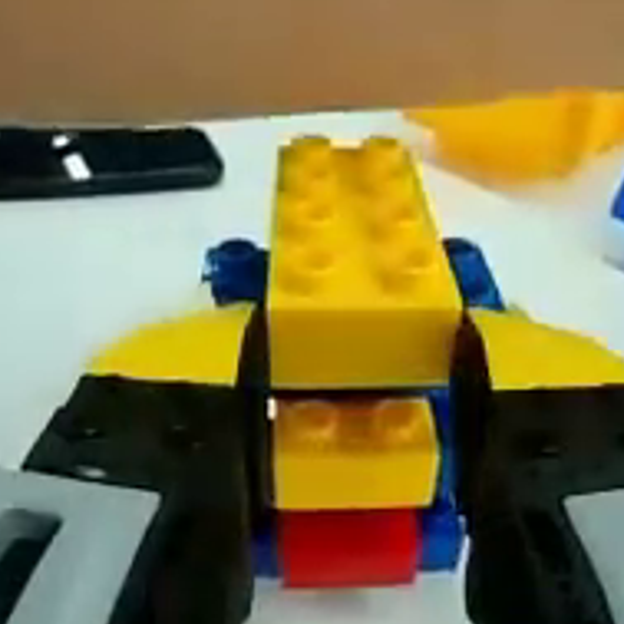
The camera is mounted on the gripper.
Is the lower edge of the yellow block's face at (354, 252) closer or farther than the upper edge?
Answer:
closer
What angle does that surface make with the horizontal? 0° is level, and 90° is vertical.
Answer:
7 degrees
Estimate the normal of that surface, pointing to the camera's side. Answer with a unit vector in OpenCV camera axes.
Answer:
[-0.01, -0.74, -0.67]
